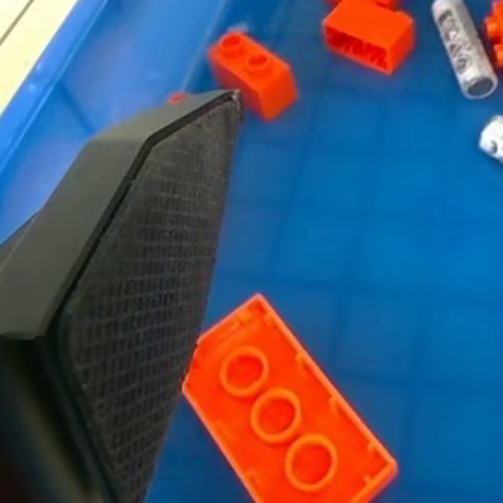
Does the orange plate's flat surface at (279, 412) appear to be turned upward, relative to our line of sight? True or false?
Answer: true
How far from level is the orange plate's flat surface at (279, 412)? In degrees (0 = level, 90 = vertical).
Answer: 7°
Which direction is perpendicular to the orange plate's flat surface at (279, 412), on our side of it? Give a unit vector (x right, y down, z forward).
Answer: [-0.12, -0.51, -0.85]
